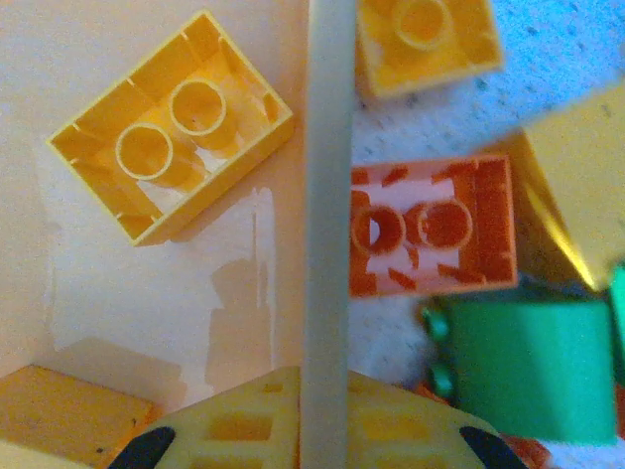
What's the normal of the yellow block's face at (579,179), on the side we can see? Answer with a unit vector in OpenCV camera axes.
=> [-0.04, 0.01, -1.00]
